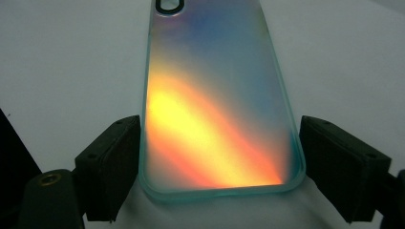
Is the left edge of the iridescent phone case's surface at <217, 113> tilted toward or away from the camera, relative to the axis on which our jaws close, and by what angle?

3 degrees away from the camera

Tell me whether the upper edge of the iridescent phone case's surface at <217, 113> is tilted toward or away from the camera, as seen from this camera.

away from the camera

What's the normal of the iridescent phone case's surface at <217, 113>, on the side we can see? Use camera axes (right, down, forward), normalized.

x=-0.04, y=-0.40, z=-0.92

